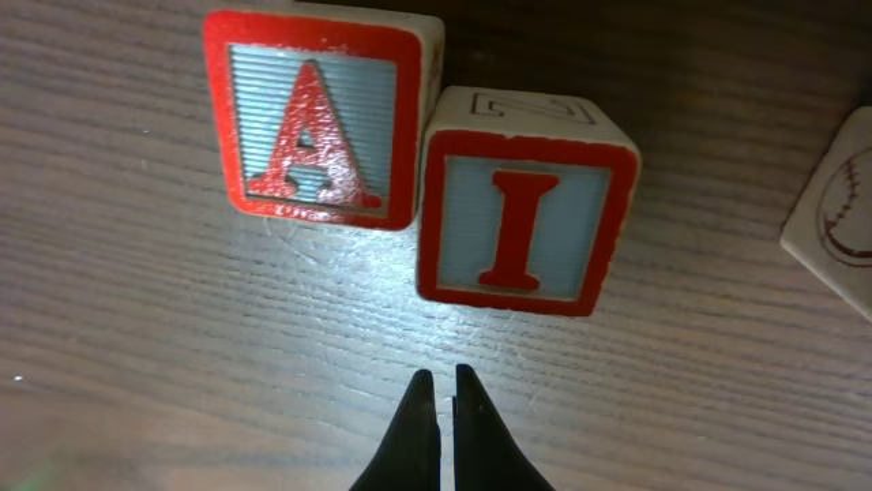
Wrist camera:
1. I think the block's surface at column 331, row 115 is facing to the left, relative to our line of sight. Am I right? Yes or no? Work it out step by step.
Normal (right, down, forward): [-0.12, 0.49, -0.86]
Result: Yes
